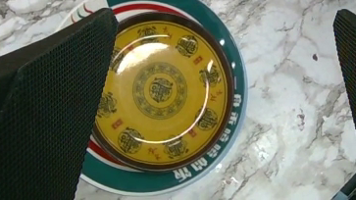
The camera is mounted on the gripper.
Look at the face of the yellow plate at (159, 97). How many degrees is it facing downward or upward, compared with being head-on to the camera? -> upward by 10°
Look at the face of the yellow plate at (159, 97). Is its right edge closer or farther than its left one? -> farther
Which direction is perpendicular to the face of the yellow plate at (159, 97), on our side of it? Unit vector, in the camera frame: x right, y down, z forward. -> [0.31, -0.16, -0.94]
